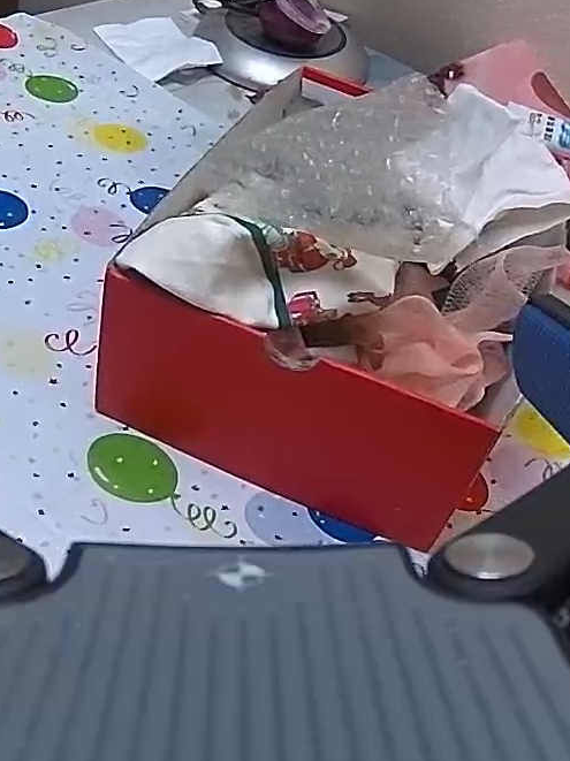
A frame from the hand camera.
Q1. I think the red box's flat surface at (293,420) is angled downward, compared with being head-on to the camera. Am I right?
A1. yes

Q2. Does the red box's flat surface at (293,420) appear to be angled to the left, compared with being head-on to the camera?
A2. yes

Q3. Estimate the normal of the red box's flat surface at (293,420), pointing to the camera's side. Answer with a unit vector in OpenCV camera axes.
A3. (-0.35, 0.64, -0.68)

